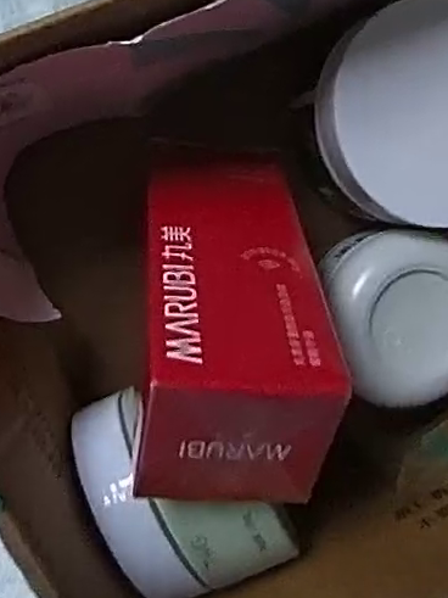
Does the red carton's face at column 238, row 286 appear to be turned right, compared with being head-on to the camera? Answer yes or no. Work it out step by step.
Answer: Normal (right, down, forward): x=0.16, y=-0.76, z=-0.63
Result: yes
